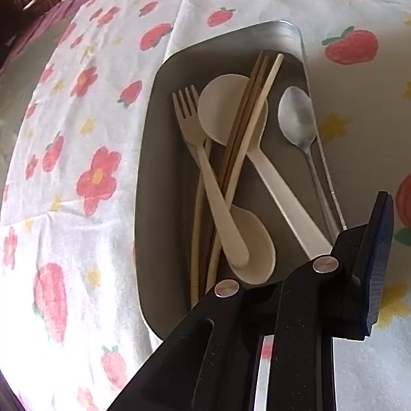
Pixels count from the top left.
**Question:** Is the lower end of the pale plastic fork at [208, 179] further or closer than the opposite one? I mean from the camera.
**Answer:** closer

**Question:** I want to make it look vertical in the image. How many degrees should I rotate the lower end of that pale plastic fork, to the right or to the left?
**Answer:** turn it 20° left

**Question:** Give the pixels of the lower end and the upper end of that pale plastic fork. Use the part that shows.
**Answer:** [245, 265] and [182, 89]

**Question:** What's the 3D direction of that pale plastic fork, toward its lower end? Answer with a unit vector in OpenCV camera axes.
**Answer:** x=0.27, y=0.75, z=-0.61

